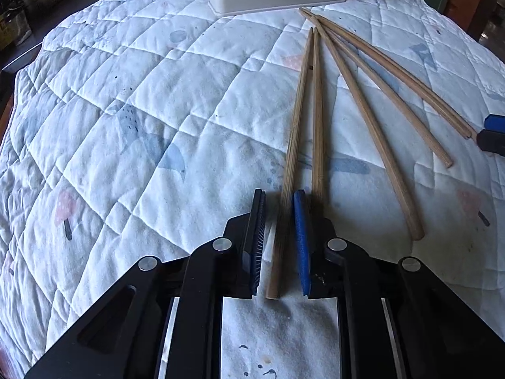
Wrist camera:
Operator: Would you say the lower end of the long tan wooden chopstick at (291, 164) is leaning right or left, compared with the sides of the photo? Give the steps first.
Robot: Ends: lower (270, 298); upper (308, 28)
Result: left
